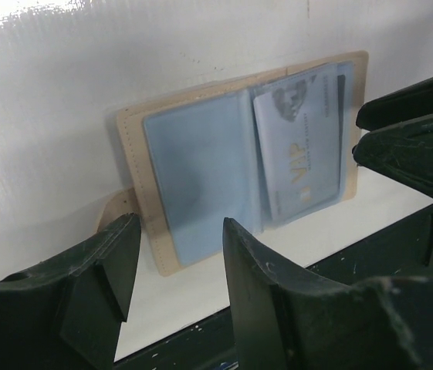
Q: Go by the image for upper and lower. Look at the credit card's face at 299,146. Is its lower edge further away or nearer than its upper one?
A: further away
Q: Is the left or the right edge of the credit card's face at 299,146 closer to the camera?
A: left
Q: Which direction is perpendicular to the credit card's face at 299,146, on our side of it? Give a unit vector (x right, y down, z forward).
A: [0.45, 0.32, -0.83]
